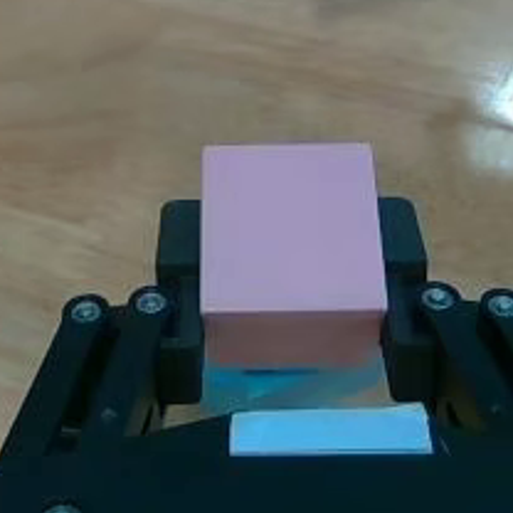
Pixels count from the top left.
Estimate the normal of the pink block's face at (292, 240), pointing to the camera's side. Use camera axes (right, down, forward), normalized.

x=-0.03, y=-0.43, z=-0.90

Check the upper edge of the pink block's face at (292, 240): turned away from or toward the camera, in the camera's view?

away from the camera

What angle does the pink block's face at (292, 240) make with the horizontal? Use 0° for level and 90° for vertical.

5°

